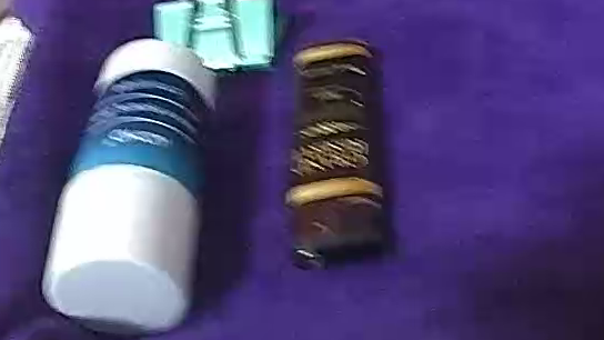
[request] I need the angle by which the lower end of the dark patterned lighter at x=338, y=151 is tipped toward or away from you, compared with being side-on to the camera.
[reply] 45 degrees toward
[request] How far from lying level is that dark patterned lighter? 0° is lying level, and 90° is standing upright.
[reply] 2 degrees
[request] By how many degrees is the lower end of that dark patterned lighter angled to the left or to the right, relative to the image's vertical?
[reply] 1 degree left
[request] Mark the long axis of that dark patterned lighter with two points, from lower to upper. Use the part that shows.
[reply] x=338, y=263 and x=342, y=40
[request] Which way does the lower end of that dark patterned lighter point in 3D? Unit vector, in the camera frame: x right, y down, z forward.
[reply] x=-0.03, y=0.75, z=-0.67
